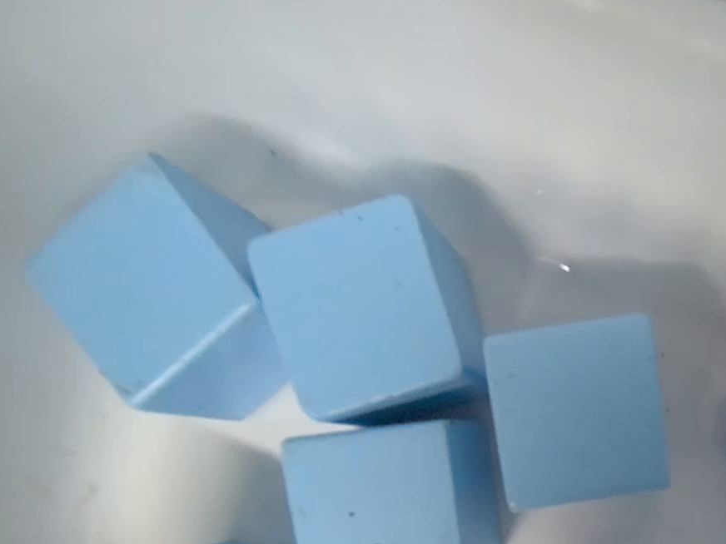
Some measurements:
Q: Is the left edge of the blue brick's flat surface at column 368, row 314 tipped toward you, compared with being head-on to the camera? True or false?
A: false
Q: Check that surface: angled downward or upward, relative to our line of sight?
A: upward
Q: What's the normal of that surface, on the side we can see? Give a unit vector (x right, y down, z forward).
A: x=-0.39, y=-0.22, z=-0.89
